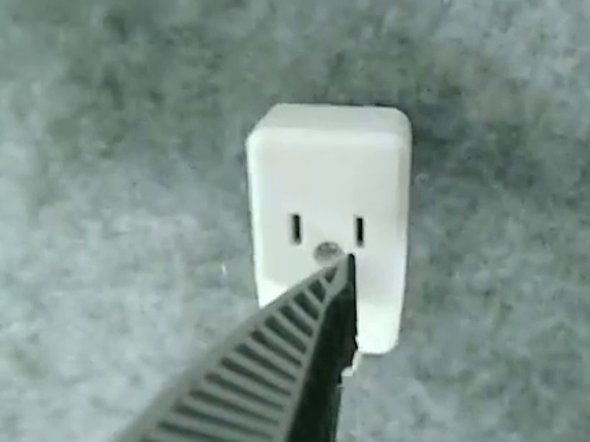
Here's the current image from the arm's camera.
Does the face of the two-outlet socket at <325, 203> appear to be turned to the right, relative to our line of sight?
Nope
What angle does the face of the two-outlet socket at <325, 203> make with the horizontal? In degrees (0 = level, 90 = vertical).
2°
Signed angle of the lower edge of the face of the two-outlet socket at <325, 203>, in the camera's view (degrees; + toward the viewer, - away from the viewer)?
-29
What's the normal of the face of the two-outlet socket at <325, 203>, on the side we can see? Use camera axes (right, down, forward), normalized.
x=-0.22, y=0.51, z=-0.83
